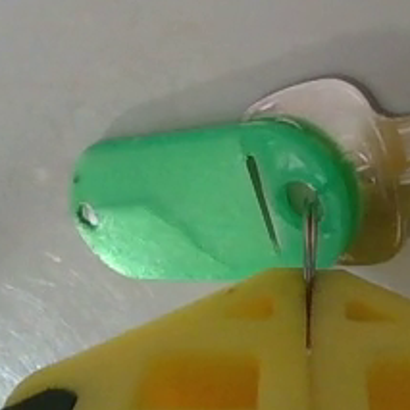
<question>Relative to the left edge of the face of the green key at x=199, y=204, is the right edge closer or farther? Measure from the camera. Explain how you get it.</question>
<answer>Normal (right, down, forward): [-0.57, 0.40, -0.72]
Result: Closer</answer>
